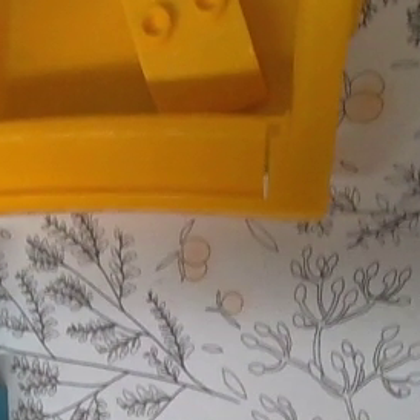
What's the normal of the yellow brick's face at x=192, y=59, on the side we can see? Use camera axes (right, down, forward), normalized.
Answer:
x=-0.03, y=0.35, z=-0.94
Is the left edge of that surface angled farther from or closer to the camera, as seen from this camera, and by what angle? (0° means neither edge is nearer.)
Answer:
3 degrees farther
